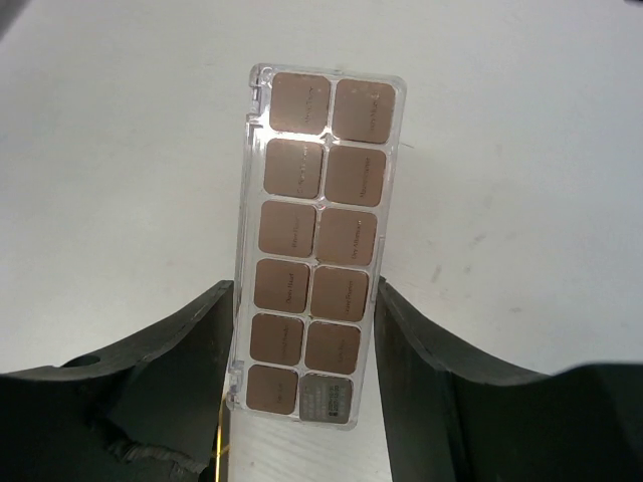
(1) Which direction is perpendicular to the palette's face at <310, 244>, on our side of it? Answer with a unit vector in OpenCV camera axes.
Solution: x=-0.07, y=0.17, z=-0.98
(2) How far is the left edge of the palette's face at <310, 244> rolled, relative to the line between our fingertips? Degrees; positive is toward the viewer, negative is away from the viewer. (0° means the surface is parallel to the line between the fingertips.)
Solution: -4
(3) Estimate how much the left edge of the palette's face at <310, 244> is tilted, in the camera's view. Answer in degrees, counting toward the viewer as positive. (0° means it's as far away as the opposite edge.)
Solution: -5
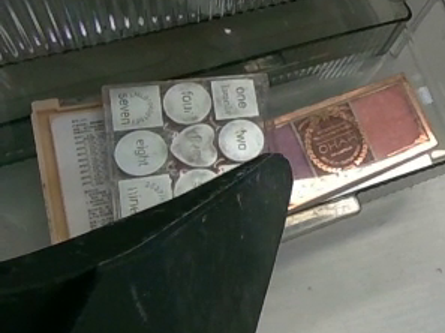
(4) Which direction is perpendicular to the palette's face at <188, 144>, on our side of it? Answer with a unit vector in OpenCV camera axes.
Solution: x=0.03, y=-0.20, z=-0.98
